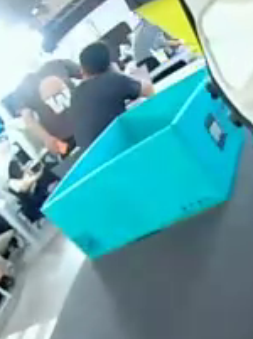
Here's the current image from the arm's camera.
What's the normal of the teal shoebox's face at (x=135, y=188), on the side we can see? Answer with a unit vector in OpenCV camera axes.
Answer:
(-0.32, 0.54, -0.78)
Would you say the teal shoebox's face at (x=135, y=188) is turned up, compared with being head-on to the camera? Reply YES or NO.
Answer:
NO
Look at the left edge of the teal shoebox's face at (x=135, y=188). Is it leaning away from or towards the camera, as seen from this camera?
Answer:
away
